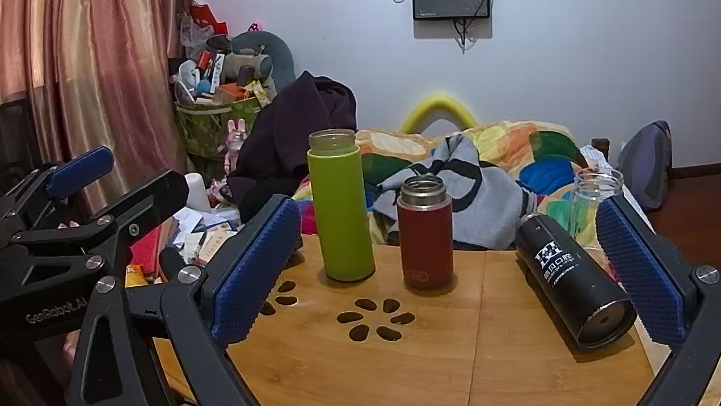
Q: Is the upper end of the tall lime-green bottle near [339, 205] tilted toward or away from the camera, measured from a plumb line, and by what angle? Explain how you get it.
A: Ends: upper [332, 129]; lower [350, 281]
Axis, lower to upper (right, down, forward): x=-0.07, y=-0.92, z=-0.38
Up: x=-0.08, y=-0.91, z=-0.41
Result: Away by 2°
